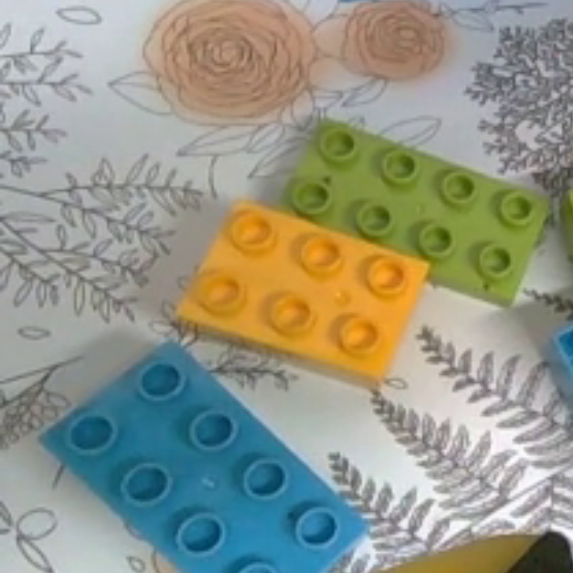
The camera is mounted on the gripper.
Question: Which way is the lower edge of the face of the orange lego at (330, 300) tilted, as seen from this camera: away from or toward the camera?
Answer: Toward

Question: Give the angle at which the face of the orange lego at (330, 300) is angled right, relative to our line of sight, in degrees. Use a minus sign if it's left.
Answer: -1

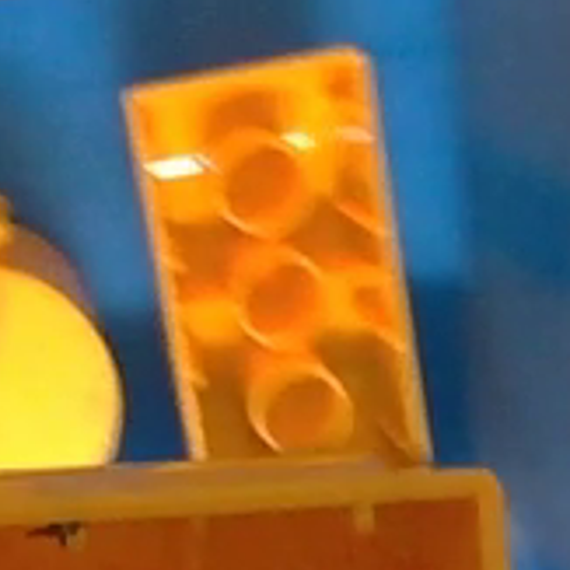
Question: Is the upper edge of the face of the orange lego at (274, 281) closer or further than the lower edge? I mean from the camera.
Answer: Closer

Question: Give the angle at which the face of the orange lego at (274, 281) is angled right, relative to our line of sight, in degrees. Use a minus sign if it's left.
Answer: 6

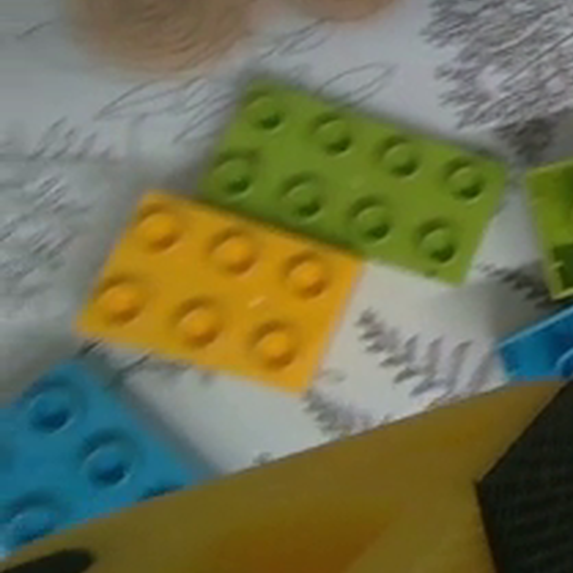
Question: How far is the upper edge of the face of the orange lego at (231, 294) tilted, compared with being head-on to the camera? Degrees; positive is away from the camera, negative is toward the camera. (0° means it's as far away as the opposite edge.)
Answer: 0

